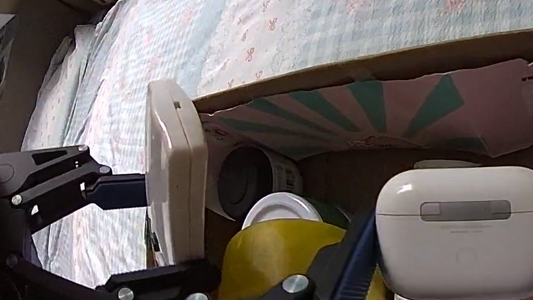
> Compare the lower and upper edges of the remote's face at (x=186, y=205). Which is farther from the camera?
lower
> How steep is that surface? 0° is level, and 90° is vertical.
78°
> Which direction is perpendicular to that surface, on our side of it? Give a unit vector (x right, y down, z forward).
x=0.27, y=0.51, z=-0.82
